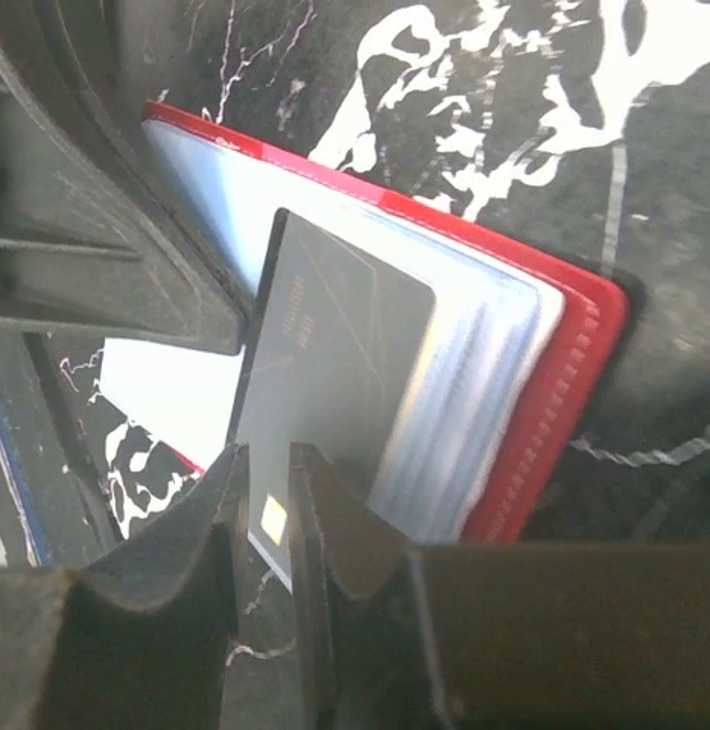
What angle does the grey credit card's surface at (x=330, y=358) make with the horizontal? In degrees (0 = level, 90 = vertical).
1 degree

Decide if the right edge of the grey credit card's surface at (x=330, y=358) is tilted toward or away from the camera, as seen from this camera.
toward the camera

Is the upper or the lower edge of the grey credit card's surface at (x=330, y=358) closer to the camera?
the upper edge

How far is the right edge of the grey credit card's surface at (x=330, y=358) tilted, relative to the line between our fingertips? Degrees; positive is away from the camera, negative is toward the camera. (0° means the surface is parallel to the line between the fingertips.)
-49

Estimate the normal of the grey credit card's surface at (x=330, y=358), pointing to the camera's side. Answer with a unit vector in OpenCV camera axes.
(-0.67, 0.11, -0.74)

